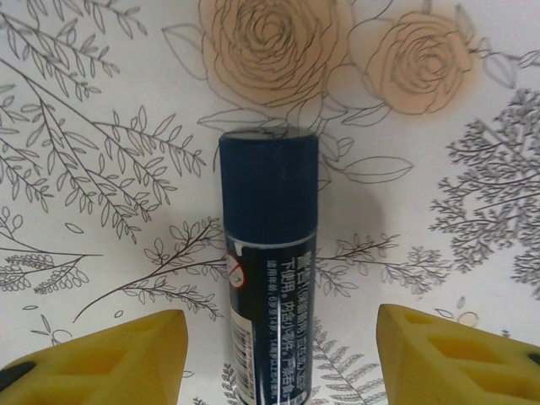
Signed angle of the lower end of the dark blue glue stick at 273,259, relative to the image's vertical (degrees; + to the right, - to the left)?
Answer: 0
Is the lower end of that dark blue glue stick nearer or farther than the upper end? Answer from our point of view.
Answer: farther
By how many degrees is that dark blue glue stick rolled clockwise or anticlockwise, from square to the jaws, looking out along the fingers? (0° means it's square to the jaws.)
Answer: clockwise by 1 degree
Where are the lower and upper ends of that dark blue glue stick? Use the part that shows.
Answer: 273,404 and 272,132
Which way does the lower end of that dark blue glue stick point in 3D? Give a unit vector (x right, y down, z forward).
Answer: (0.01, 0.95, 0.30)
